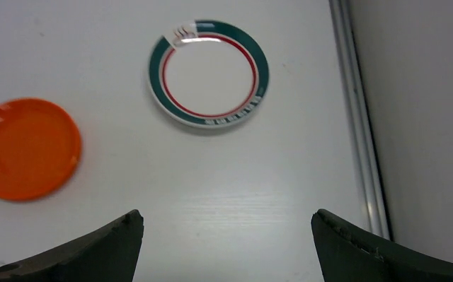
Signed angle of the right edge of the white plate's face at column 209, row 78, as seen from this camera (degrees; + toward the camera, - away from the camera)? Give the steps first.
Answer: Normal (right, down, forward): [0.15, -0.38, -0.91]
Result: -7
